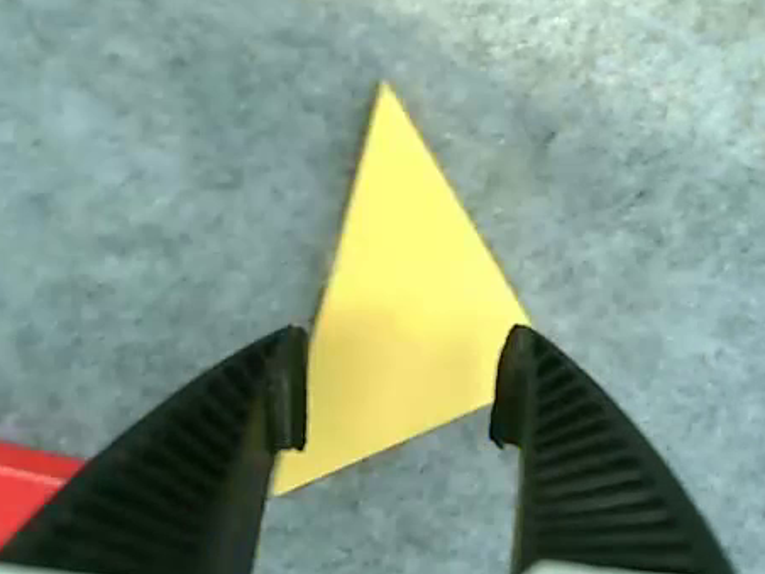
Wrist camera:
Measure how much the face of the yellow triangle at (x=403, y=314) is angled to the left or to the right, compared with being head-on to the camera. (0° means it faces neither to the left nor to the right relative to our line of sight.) Right by 2°.
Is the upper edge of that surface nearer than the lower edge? Yes.
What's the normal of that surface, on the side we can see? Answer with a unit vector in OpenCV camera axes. (0.01, 0.49, -0.87)
